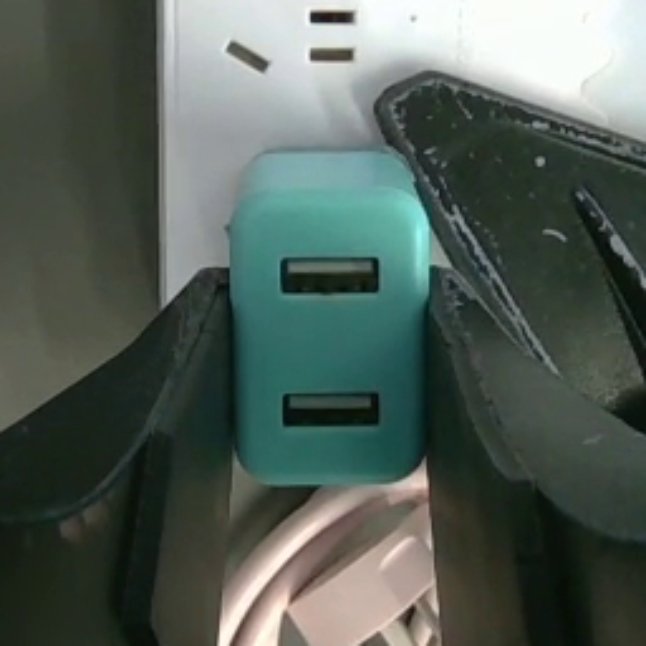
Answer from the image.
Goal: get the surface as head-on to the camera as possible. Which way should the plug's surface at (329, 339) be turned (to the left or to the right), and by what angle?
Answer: turn it 3 degrees left
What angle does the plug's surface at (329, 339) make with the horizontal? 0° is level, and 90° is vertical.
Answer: 45 degrees
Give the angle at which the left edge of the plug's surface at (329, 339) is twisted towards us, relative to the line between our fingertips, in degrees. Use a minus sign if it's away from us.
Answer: 4
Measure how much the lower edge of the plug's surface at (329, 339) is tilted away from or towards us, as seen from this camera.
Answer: 16 degrees away
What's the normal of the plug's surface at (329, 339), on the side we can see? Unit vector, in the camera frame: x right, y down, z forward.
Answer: x=0.05, y=0.26, z=-0.96
